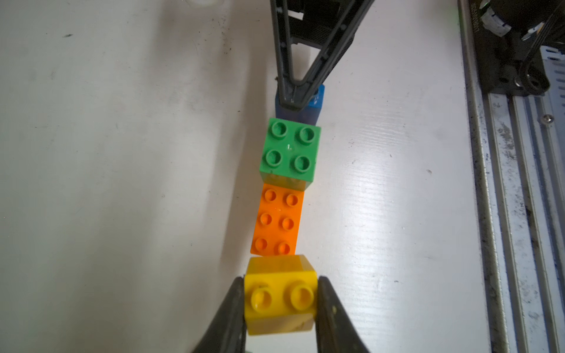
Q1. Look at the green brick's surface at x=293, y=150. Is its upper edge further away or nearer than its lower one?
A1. Further away

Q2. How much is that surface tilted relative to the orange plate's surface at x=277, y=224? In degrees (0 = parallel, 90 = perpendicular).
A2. 3°

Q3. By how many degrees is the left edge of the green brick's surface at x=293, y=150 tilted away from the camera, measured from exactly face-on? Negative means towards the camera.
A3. 1

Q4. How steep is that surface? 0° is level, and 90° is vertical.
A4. 8°

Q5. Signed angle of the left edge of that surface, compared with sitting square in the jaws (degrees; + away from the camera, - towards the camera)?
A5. 4

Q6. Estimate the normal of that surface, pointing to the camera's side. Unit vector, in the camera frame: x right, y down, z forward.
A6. x=-0.06, y=-0.12, z=-0.99

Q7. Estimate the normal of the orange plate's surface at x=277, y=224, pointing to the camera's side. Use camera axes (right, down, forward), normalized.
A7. x=-0.06, y=-0.07, z=-1.00

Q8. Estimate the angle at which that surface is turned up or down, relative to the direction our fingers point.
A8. Up by 31°

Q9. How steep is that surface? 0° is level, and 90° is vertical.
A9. 10°

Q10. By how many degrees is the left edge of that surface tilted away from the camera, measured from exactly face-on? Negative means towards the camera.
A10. 5

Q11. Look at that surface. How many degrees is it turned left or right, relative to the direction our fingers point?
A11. Left by 4°

